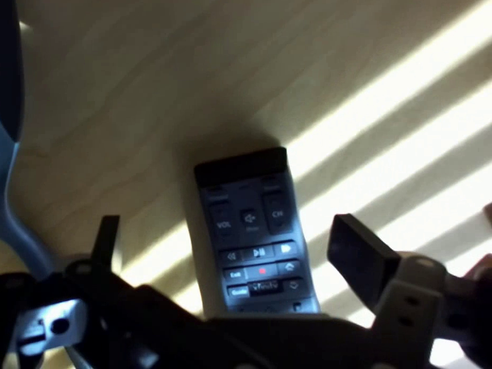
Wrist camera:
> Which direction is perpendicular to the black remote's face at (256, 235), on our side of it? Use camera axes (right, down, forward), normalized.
x=-0.01, y=0.20, z=-0.98
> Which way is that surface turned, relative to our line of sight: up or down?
Down
